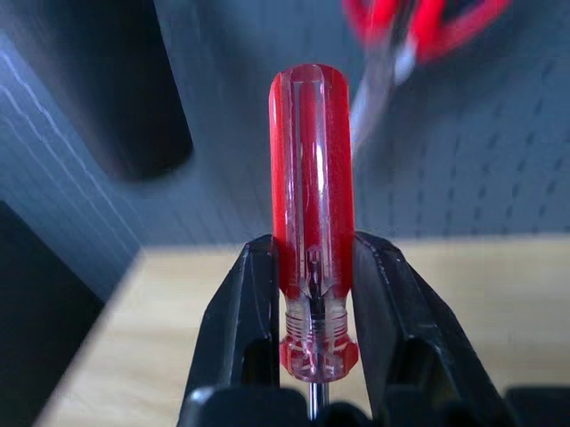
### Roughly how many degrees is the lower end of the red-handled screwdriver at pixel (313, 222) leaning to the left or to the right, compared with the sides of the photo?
right by 2 degrees

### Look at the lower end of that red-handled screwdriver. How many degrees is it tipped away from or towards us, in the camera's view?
towards by 2 degrees

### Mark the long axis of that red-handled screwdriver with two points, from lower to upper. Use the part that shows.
(319, 382) and (308, 64)

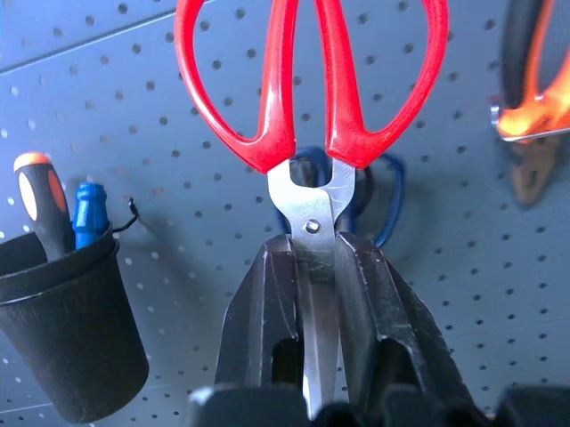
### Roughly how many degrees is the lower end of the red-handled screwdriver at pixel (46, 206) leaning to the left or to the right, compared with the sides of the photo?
right by 20 degrees

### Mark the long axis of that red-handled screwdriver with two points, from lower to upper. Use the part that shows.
(65, 256) and (27, 152)

